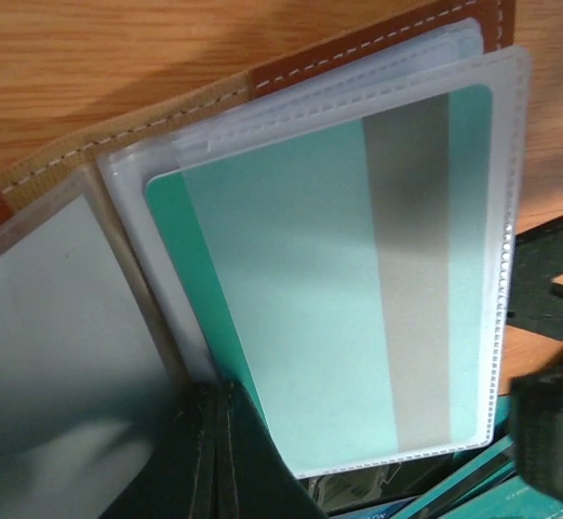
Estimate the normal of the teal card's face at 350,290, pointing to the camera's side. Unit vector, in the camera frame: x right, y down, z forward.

x=0.16, y=0.49, z=-0.86

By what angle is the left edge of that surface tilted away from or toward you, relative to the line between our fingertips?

Toward me by 2 degrees.

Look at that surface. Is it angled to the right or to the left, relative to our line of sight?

To the right.

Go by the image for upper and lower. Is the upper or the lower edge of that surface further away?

The lower edge.

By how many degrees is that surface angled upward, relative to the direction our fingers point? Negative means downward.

-3

